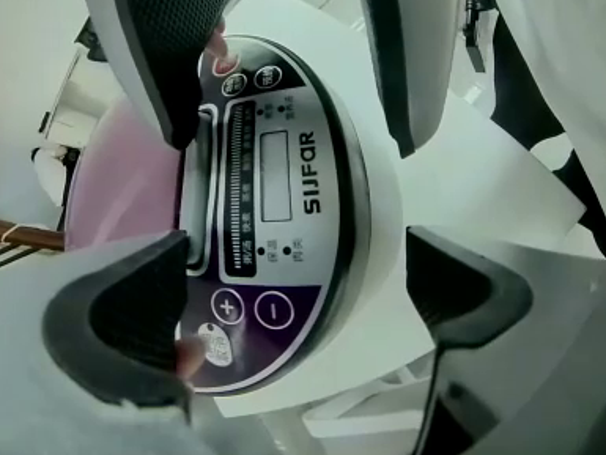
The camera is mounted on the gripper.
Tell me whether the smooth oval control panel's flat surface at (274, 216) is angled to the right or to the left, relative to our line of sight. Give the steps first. Normal (right, down, forward): x=-0.20, y=0.02, z=-0.98
Result: left
